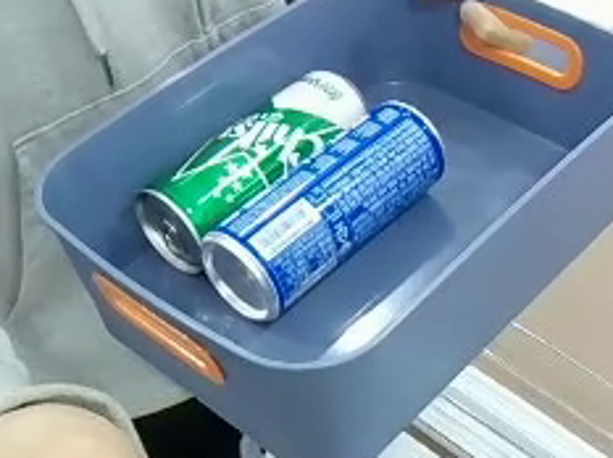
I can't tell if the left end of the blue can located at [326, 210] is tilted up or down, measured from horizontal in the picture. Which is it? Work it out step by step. Ends: left [222, 297]; right [432, 126]
Result: down
